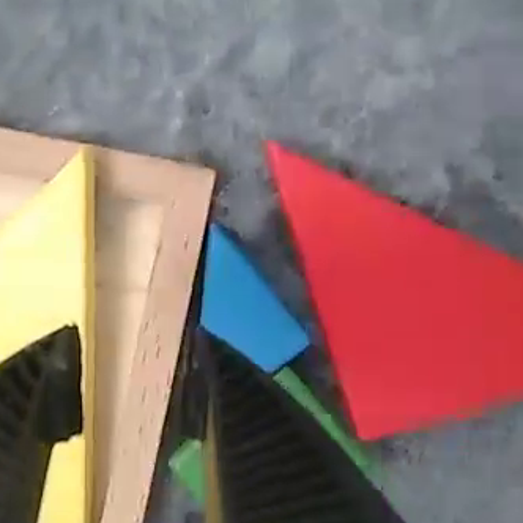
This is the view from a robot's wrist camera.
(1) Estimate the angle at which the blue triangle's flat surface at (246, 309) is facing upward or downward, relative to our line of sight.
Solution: down by 13°
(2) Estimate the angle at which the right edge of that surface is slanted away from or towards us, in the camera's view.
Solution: towards by 1°
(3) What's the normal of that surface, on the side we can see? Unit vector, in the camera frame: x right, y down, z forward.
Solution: [0.00, 0.16, -0.99]
